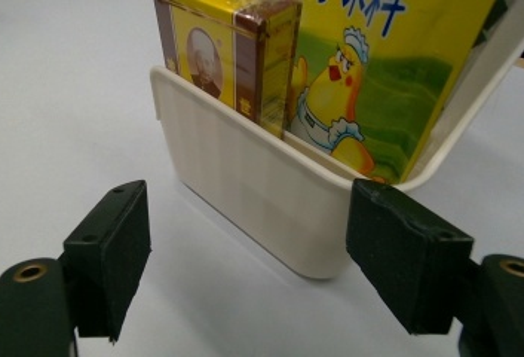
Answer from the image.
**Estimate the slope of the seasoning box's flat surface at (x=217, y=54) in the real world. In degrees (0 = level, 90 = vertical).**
88°

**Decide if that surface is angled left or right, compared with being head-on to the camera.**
left

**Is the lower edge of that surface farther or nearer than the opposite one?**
farther

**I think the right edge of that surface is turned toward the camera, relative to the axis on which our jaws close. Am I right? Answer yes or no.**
yes

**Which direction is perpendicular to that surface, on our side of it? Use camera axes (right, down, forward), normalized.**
x=-0.56, y=0.56, z=-0.61

